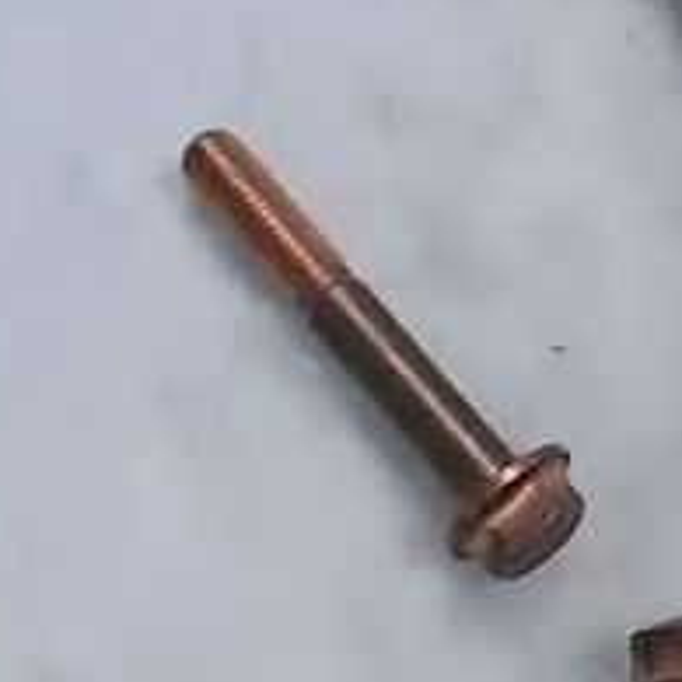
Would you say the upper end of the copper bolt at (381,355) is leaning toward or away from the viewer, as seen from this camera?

Away

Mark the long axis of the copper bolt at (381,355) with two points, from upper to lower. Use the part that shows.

(197,137) and (550,556)

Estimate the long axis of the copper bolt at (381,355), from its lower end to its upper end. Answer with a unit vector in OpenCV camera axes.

x=-0.58, y=-0.69, z=0.43

